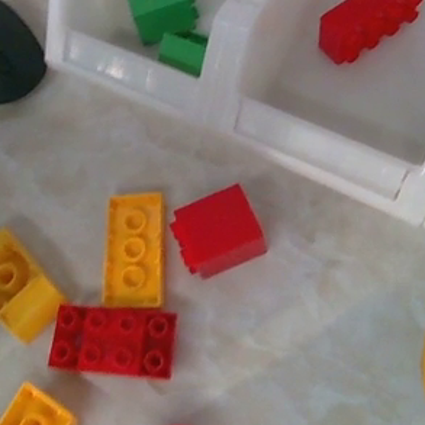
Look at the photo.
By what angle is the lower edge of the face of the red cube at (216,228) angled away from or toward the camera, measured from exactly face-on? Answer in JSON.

{"direction": "toward", "degrees": 19}

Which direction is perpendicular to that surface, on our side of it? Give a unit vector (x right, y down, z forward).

[-0.13, -0.34, -0.93]

